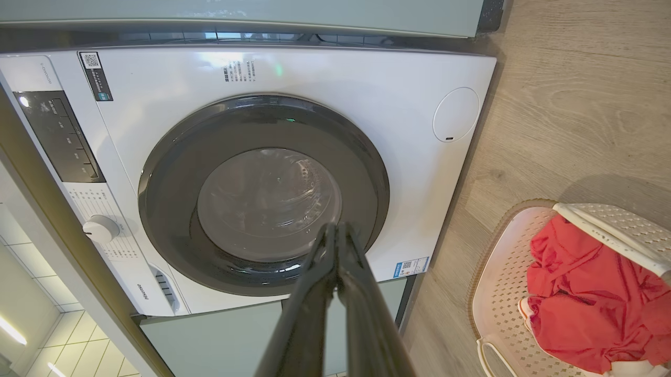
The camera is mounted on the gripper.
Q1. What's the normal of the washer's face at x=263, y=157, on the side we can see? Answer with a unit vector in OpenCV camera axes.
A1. (0.21, 0.50, -0.84)

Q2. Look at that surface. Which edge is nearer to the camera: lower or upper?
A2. upper

